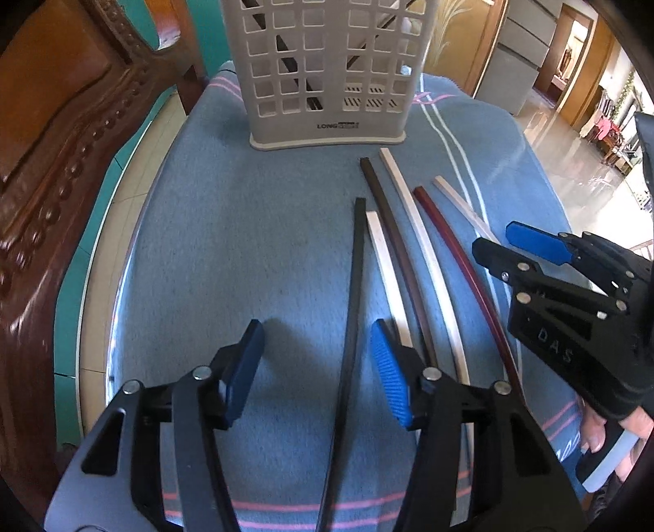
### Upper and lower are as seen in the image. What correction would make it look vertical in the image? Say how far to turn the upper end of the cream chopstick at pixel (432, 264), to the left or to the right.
Turn it to the right by 19°

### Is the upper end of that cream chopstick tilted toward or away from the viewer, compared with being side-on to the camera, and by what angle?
Away from the viewer by 23°

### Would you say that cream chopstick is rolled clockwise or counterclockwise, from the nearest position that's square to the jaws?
Counterclockwise

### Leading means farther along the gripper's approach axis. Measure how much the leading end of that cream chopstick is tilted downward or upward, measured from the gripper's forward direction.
Upward by 49°

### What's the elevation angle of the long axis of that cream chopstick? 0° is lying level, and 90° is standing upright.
1°

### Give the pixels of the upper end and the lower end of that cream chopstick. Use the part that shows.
(382, 148) and (464, 384)

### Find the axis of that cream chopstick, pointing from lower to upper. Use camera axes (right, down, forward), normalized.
x=-0.17, y=-0.90, z=0.41

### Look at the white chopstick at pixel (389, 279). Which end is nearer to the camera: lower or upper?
The lower end

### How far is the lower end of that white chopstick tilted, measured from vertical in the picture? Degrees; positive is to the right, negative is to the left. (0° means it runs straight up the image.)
15

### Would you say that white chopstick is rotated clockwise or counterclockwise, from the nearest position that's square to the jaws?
Counterclockwise

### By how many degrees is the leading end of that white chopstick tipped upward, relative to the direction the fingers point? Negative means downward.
50

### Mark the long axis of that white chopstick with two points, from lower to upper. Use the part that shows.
(406, 348) and (369, 211)

